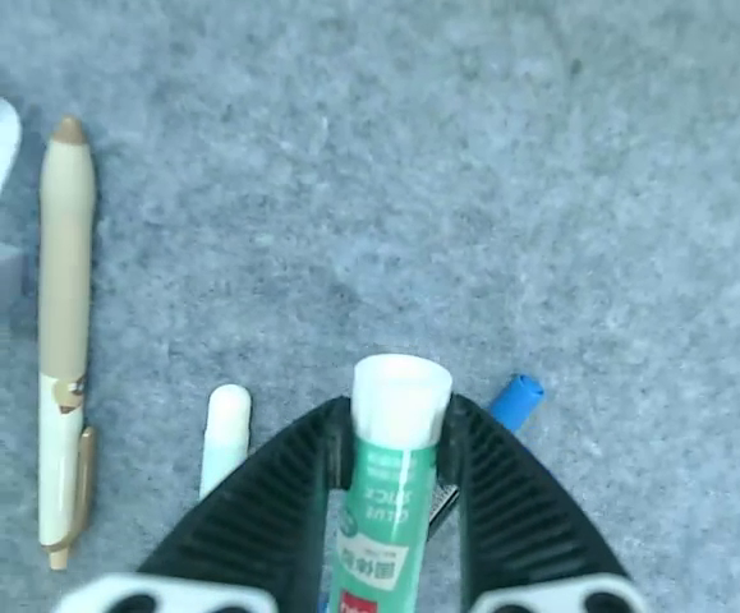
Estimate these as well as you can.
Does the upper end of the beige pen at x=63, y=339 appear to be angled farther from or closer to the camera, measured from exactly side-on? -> closer
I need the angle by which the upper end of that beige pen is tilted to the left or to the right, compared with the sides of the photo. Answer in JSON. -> {"direction": "none", "degrees": 0}
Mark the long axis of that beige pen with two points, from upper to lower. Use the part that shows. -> x=64, y=115 and x=66, y=568
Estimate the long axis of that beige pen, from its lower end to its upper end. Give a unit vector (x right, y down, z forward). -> (0.21, -0.88, -0.42)
